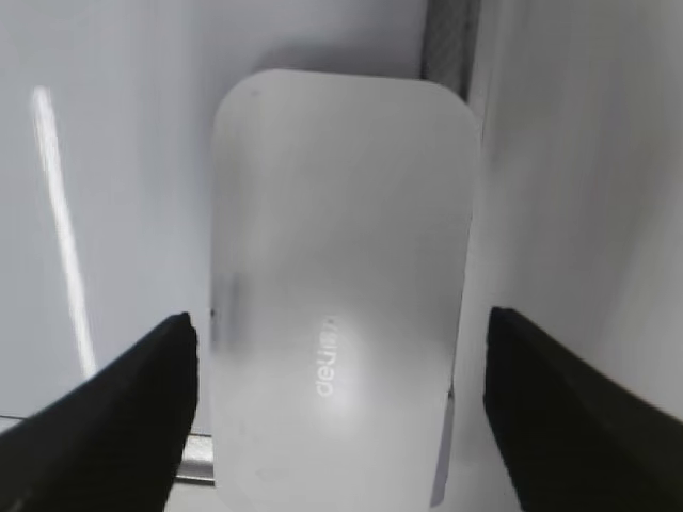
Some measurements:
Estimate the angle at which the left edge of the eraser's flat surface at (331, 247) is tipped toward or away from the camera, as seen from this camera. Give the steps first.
Normal (right, down, forward): (-0.09, 0.26, -0.96)
Result: away by 6°
